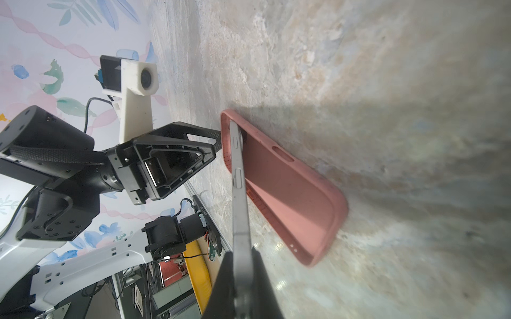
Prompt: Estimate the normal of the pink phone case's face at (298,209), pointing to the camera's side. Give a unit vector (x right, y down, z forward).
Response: [-0.81, 0.31, -0.50]

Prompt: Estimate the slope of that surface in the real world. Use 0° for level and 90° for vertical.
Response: 3°

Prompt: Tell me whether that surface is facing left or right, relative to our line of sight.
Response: left

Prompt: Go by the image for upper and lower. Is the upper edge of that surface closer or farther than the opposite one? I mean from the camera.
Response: closer

